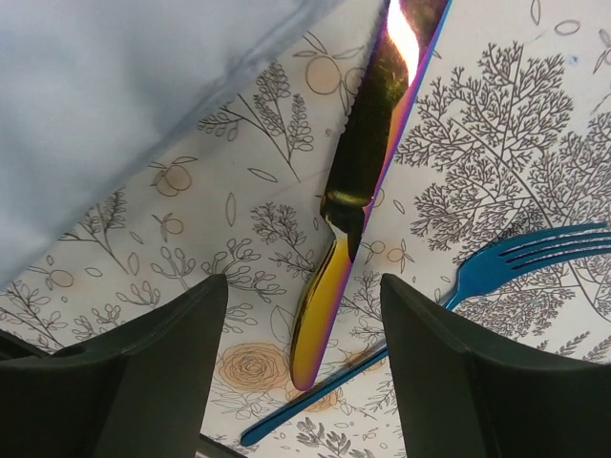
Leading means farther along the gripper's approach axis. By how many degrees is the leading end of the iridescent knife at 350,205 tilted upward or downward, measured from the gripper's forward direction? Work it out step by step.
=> Ends: upper 411,3; lower 294,387
Axis, lower to upper (right, down, forward): [0.21, -0.85, -0.48]
Fingers: [0.01, -0.76, 0.65]
Result: up by 70 degrees
